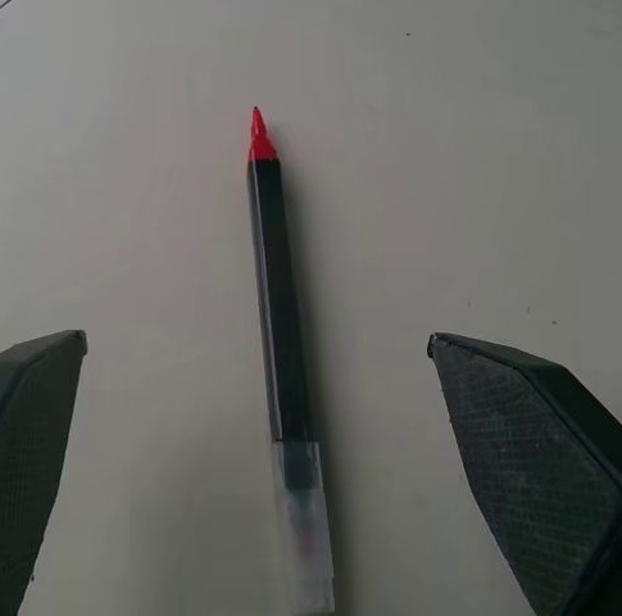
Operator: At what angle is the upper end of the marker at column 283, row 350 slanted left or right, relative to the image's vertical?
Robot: Left by 6 degrees.
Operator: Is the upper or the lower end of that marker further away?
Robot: The upper end.
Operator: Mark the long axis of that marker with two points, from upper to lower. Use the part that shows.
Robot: column 256, row 108 and column 311, row 613
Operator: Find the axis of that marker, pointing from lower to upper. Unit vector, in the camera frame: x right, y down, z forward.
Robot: [-0.12, -0.89, 0.44]
